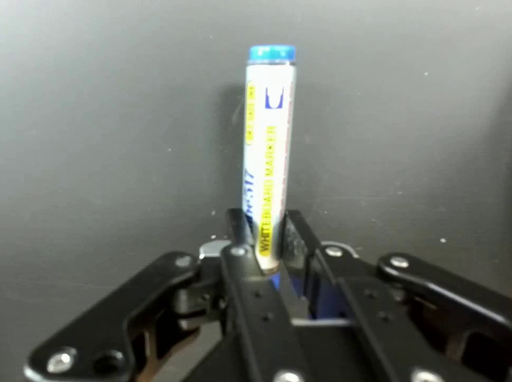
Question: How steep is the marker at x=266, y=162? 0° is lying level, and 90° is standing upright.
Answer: 5 degrees.

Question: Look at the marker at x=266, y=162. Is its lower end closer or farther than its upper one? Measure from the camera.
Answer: Farther.

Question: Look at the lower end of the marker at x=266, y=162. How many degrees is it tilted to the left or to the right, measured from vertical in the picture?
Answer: Left by 1 degree.

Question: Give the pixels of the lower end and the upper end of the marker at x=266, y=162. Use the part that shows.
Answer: x=264, y=273 and x=268, y=45

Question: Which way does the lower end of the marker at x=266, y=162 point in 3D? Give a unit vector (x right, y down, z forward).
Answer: [-0.01, 0.95, 0.32]

